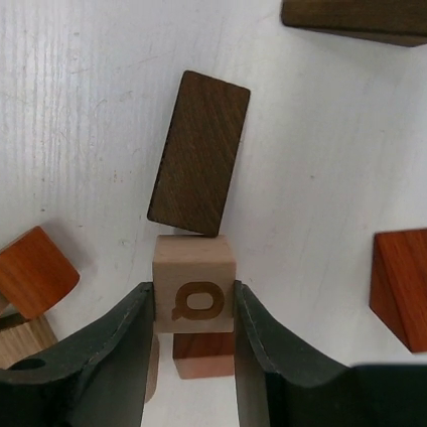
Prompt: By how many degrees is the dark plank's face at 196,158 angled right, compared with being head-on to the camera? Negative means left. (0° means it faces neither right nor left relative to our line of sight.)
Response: 7

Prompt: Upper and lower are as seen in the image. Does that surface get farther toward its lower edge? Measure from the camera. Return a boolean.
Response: False

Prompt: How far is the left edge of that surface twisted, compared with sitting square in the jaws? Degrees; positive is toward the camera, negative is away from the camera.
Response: 9

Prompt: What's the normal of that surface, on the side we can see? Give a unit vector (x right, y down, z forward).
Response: (0.16, -0.11, -0.98)

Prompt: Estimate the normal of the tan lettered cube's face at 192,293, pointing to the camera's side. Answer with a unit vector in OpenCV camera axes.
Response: (0.08, 0.22, -0.97)

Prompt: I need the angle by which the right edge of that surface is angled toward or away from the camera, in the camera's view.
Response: Away by 2 degrees.

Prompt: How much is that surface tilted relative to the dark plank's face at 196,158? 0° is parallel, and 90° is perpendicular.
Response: 19 degrees.

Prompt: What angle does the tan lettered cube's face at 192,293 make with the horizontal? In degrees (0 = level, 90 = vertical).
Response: 2 degrees.

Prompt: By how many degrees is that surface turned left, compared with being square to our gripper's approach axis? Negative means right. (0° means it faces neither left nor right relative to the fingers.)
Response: -5

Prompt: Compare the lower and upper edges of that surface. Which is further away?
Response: Lower.

